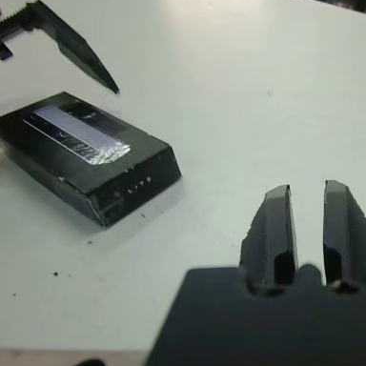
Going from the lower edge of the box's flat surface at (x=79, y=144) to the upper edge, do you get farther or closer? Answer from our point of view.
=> Farther
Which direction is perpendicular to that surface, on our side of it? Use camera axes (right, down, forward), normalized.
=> x=-0.22, y=-0.71, z=-0.67
